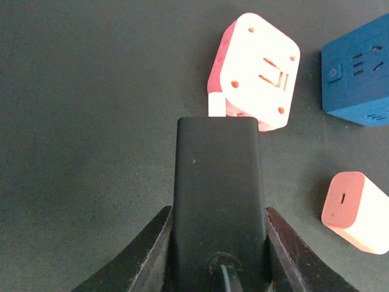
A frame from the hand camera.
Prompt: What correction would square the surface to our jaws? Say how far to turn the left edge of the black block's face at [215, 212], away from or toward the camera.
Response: Turn it 3° away from the camera.

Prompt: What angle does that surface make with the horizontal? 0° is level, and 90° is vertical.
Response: 29°.

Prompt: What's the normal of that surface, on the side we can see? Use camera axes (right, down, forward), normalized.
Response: (-0.04, -0.32, -0.95)

